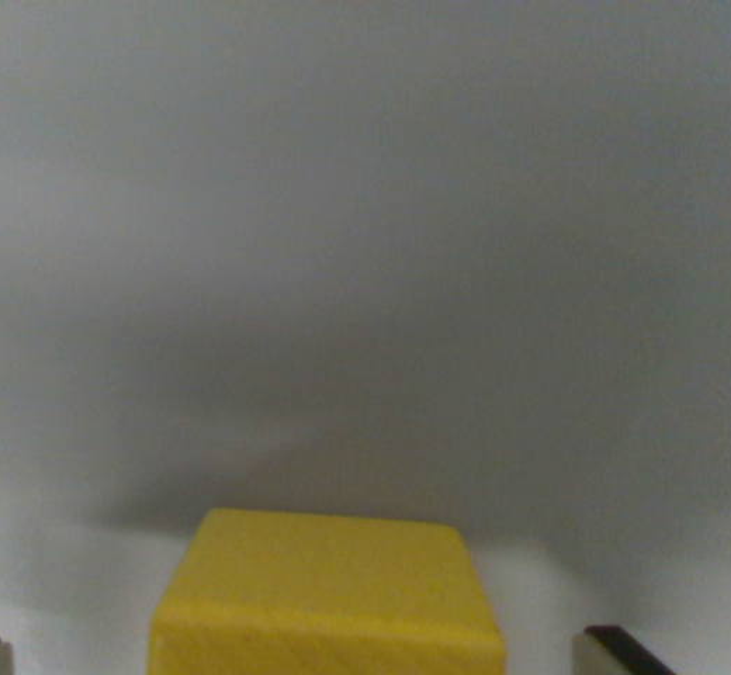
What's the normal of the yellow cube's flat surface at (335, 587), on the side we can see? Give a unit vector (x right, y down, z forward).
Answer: x=0.08, y=-0.98, z=-0.18
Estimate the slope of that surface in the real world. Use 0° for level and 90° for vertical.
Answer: 87 degrees.
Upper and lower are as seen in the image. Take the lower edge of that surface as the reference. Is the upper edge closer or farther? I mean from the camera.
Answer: Farther.
